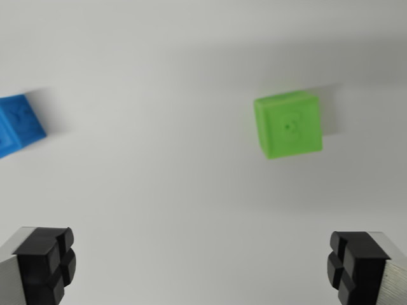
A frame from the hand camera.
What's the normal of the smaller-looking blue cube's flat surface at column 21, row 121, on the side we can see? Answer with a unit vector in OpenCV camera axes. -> [0.91, -0.39, -0.11]
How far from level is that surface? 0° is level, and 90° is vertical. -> 89°
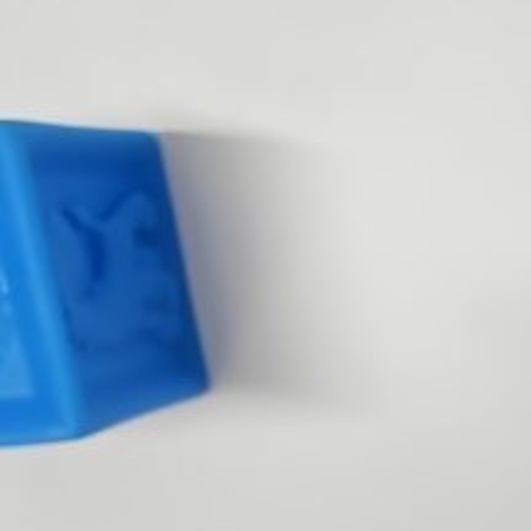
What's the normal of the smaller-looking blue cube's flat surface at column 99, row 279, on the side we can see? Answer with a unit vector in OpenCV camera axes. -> [0.92, -0.13, -0.37]
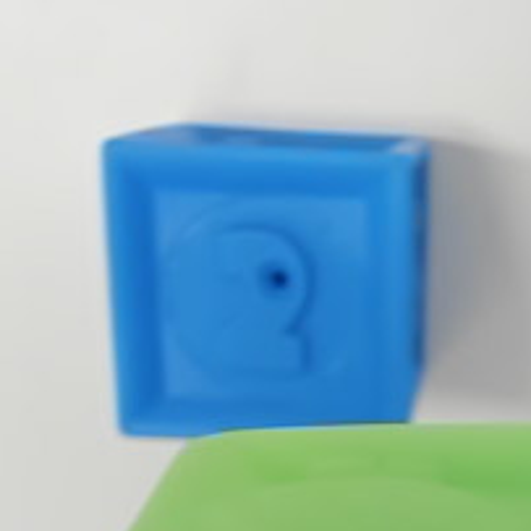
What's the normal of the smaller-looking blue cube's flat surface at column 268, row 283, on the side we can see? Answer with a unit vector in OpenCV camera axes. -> [-0.21, 0.12, -0.97]
